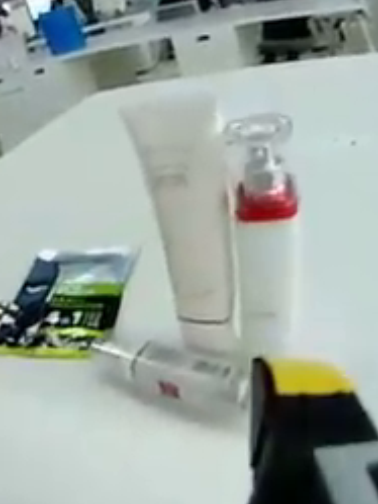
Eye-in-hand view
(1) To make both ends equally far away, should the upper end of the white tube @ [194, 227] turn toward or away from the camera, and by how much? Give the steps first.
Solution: Ends: upper [166, 96]; lower [210, 358]
Axis, lower to upper (right, down, forward): [-0.15, -0.85, -0.51]
Result: Turn it away from the camera by 30°.
